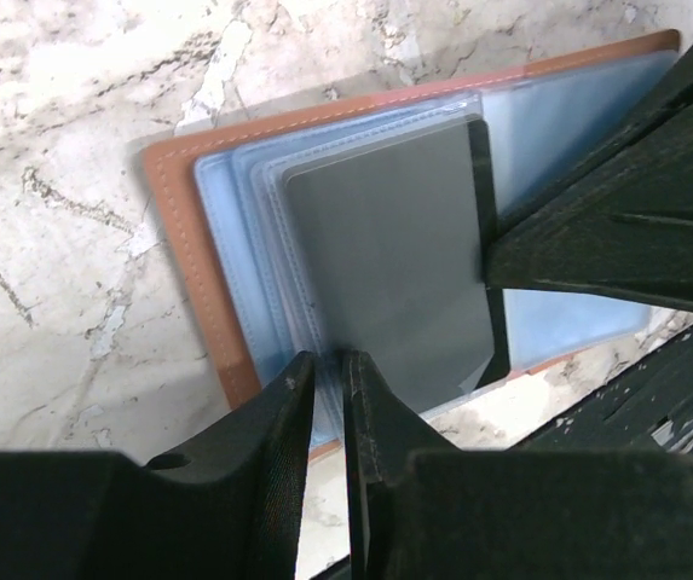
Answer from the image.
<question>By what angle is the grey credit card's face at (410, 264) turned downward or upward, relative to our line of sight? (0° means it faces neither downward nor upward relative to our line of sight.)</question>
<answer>downward by 20°</answer>
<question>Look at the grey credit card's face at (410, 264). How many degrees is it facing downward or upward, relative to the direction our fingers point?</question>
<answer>upward by 28°</answer>
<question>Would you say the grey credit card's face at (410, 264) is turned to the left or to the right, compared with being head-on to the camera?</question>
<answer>to the right</answer>
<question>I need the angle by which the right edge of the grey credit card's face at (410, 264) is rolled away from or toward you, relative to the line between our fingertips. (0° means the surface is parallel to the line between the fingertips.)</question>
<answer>away from me by 16°</answer>
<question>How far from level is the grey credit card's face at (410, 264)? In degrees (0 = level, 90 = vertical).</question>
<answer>13°</answer>
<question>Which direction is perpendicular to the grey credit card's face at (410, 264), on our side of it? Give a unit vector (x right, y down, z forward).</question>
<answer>[0.27, 0.36, -0.89]</answer>
